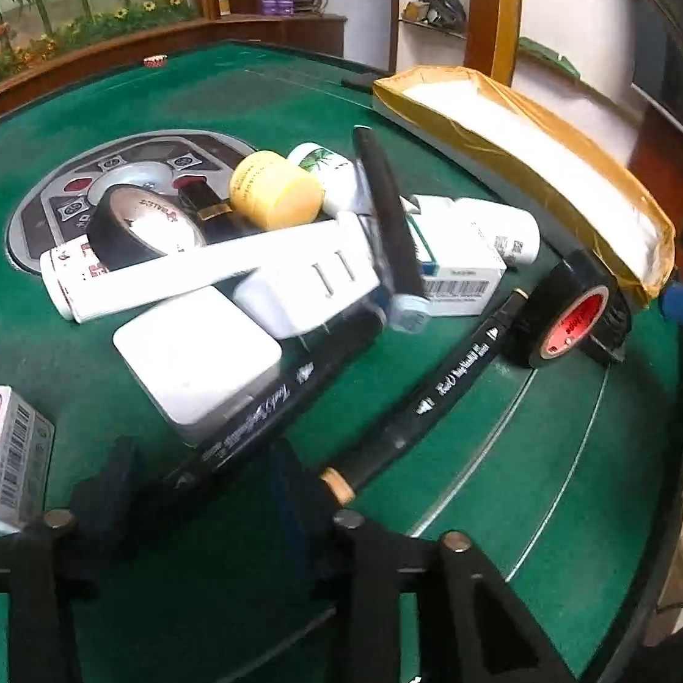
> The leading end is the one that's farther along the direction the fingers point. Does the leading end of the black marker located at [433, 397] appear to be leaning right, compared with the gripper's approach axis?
Yes
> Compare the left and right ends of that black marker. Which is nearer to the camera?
The left end
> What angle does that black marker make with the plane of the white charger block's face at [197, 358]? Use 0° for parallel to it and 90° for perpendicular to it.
2°
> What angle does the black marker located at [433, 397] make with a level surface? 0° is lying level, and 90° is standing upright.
3°
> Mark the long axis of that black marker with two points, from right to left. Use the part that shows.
[524, 293] and [328, 488]
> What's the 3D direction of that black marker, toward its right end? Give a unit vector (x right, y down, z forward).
x=0.73, y=-0.51, z=0.46
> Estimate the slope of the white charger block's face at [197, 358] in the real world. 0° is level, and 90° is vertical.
7°
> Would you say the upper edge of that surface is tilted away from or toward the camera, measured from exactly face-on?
Away from the camera
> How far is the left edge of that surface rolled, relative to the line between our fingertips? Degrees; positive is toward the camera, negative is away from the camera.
-5
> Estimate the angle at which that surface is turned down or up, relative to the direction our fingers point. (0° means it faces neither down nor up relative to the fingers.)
Up by 43°
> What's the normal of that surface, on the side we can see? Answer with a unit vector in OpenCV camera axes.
x=0.25, y=-0.47, z=-0.85
